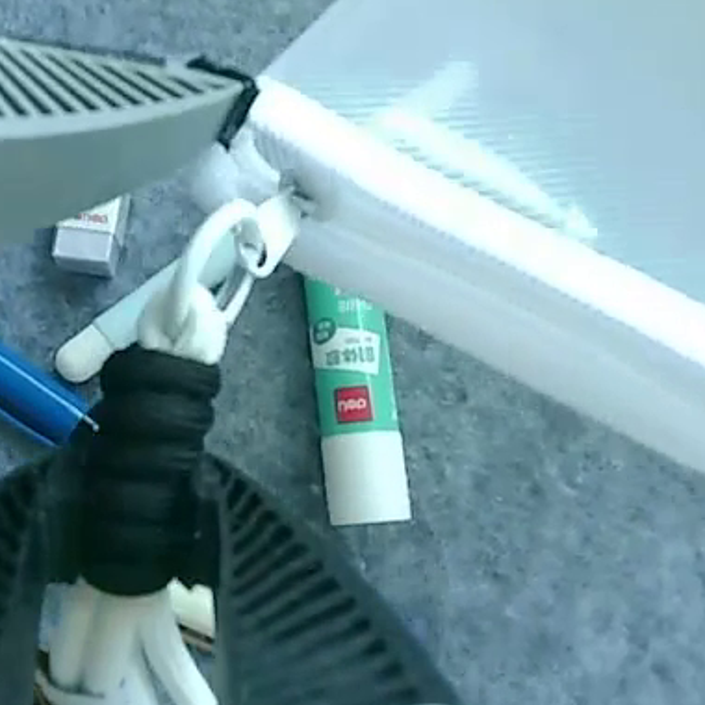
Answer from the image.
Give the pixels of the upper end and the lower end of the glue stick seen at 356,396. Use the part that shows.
342,273 and 372,522

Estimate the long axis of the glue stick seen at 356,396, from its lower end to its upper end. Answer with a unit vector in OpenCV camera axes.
(-0.11, -0.98, 0.17)

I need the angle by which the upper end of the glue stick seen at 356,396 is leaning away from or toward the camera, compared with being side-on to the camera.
7° away

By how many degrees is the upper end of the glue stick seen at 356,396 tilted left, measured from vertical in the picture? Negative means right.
7

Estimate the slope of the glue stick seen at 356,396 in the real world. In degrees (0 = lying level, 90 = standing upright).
2°

